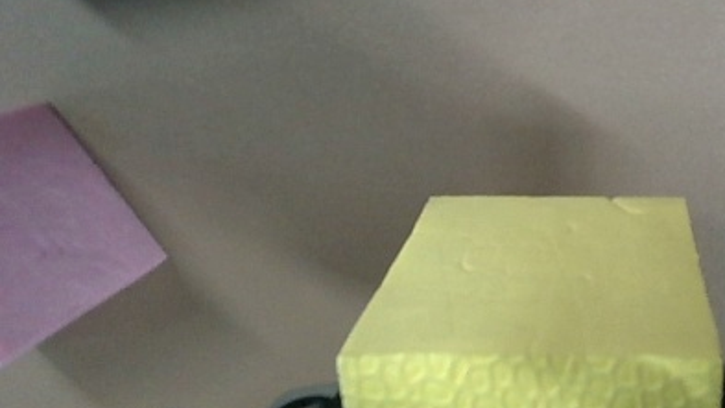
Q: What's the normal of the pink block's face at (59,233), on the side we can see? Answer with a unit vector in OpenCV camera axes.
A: [0.74, -0.48, -0.47]
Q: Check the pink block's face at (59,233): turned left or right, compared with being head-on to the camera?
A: right
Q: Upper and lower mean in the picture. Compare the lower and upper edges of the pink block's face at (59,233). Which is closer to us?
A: lower
